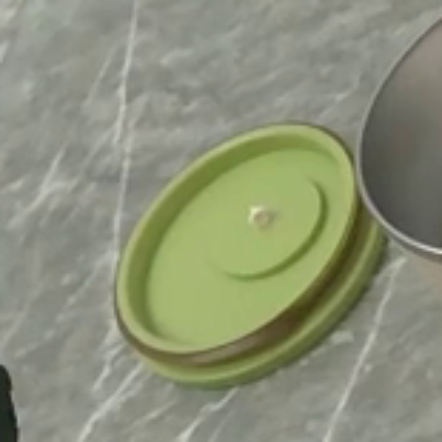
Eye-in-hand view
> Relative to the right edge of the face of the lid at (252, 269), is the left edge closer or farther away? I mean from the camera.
Farther away
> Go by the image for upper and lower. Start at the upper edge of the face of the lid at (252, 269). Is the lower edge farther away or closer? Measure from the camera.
Closer
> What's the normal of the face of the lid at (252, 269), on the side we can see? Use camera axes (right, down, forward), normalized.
x=-0.59, y=-0.59, z=-0.56
